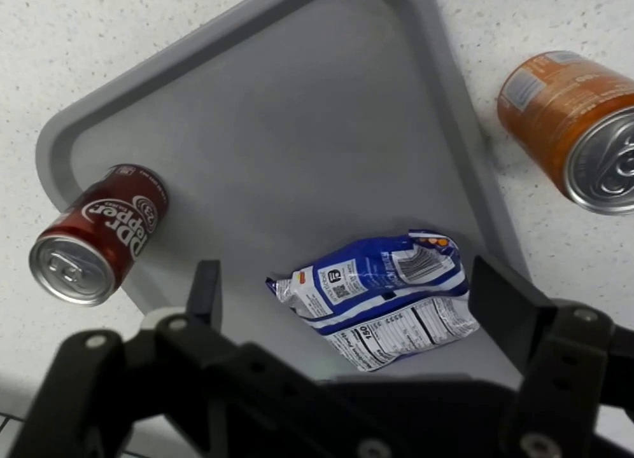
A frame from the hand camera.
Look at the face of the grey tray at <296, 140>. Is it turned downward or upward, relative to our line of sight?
down

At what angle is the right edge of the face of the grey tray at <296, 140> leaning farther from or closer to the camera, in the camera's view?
5° closer

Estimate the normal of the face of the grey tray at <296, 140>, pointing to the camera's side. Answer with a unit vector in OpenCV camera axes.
x=-0.05, y=0.50, z=-0.86

